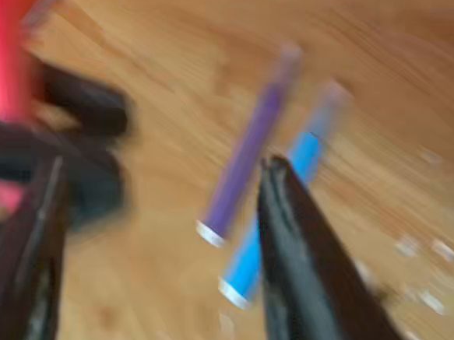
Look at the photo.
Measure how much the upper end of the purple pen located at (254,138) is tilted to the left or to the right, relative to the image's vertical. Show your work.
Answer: Ends: upper (297,46); lower (206,240)
Result: right by 25 degrees
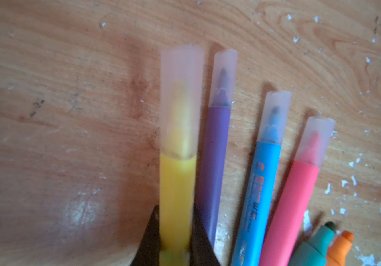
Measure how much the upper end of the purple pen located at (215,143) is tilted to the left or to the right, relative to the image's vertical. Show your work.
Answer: Ends: upper (228,49); lower (202,242)
Result: right by 8 degrees
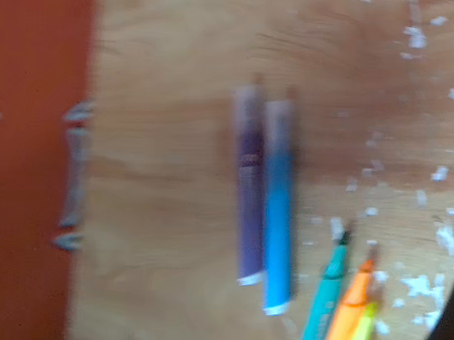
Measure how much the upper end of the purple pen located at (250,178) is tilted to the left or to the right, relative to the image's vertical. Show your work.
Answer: Ends: upper (249,85); lower (251,285)
Result: left by 1 degree
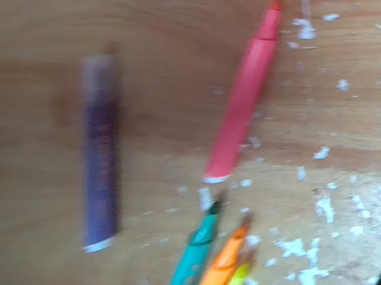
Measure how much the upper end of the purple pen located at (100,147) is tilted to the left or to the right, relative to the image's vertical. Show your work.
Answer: Ends: upper (99,55); lower (101,249)
Result: left by 1 degree
